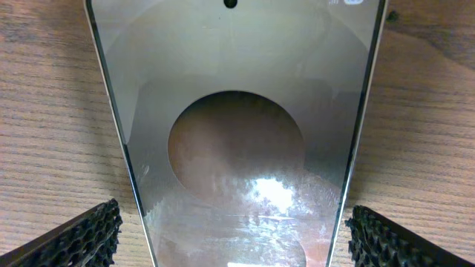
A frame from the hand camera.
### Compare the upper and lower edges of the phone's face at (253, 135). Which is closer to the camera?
upper

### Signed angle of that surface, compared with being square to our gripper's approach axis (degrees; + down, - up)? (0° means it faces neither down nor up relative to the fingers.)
0

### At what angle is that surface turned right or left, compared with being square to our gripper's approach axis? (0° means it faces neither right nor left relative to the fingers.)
1 deg left

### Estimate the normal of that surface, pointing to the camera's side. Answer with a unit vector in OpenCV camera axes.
x=-0.03, y=0.43, z=-0.90

